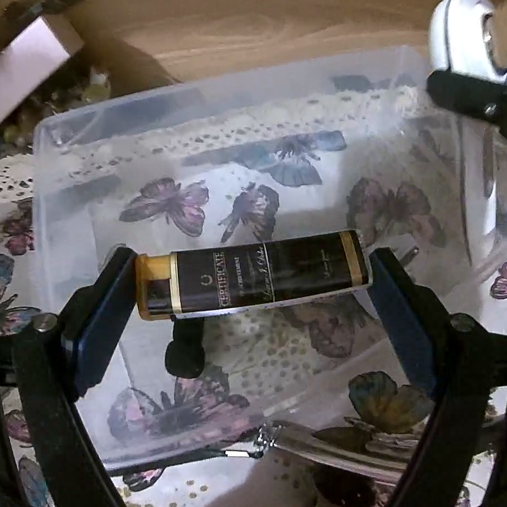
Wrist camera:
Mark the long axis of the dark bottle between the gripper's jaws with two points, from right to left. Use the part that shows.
<368, 256> and <133, 291>

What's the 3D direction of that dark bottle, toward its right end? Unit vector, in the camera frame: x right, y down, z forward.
(0.99, -0.15, 0.07)

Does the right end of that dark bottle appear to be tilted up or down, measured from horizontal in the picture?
up

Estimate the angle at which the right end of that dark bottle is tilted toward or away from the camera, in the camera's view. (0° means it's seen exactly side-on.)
4° away from the camera

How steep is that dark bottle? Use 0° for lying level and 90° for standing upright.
4°

